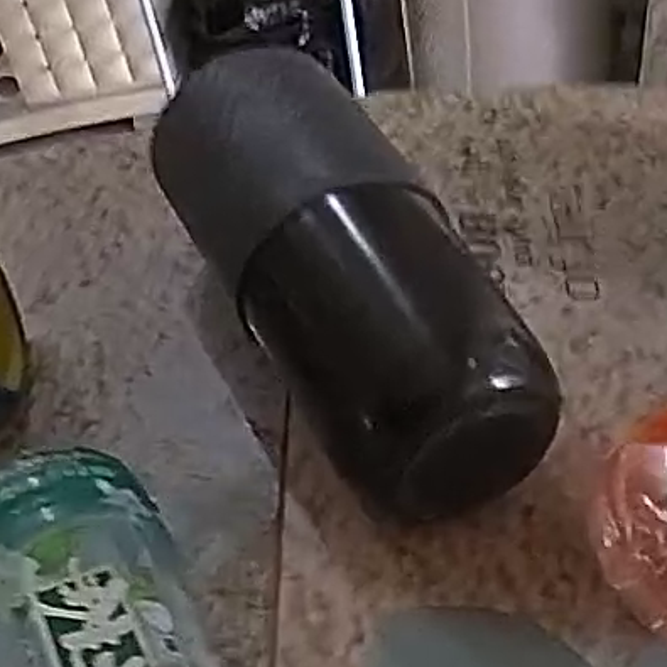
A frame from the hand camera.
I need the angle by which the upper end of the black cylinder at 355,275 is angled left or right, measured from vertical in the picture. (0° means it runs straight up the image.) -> Left by 34°.
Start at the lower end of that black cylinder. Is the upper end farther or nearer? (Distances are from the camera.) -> Farther.
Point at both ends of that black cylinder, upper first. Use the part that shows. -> 203,61 and 499,498
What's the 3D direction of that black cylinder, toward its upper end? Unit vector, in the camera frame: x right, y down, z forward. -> (-0.43, -0.70, 0.57)
